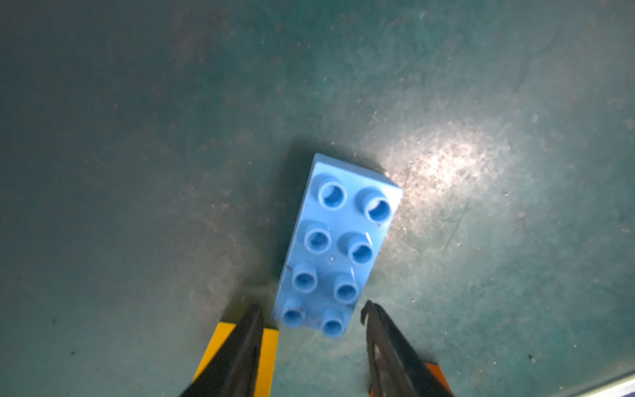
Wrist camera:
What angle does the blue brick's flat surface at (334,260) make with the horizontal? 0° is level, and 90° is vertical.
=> 3°
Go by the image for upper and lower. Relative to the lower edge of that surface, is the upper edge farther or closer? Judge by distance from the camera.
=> Closer
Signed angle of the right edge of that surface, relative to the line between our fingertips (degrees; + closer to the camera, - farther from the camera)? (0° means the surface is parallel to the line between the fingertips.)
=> 4
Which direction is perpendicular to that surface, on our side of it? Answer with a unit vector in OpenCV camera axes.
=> [-0.06, 0.32, -0.95]
